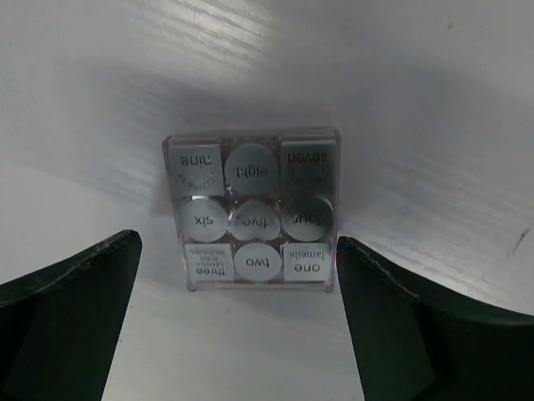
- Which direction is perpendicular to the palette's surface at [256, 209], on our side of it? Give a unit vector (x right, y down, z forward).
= [-0.07, 0.48, -0.88]
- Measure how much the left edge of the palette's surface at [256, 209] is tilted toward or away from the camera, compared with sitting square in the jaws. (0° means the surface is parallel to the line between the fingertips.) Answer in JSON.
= {"direction": "away", "degrees": 6}
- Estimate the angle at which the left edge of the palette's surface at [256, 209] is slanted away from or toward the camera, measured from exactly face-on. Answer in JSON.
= {"direction": "away", "degrees": 6}
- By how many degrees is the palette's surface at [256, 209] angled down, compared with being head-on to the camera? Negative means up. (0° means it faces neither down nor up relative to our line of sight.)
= 30
